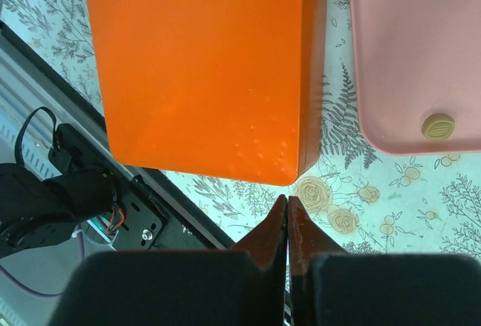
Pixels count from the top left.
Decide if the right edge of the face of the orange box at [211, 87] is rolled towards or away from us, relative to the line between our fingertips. towards us
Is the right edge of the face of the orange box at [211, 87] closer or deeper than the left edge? closer
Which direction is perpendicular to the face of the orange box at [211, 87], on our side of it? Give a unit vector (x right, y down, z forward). (-0.48, 0.24, -0.85)
